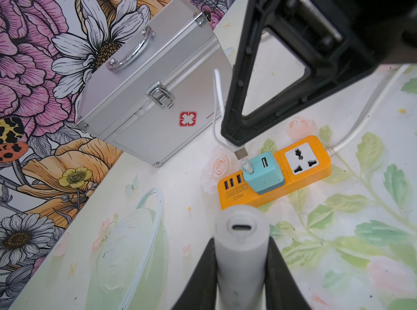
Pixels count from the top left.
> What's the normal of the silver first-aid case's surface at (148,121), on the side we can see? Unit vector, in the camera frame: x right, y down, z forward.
x=0.31, y=0.68, z=-0.66
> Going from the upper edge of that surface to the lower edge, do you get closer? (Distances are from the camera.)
no
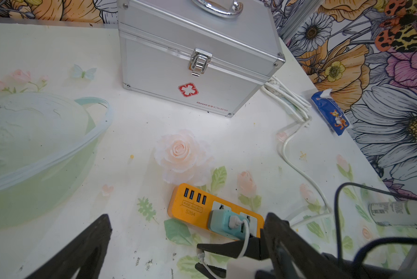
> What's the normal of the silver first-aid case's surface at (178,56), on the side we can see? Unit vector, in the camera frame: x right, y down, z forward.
x=-0.02, y=0.89, z=-0.45
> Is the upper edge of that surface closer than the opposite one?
yes
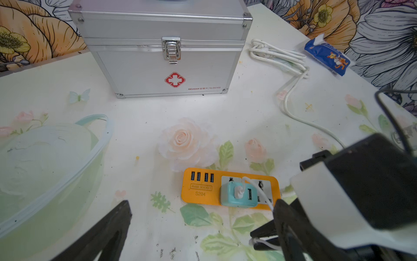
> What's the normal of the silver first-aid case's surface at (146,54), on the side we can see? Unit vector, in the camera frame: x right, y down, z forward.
x=0.16, y=0.88, z=-0.44
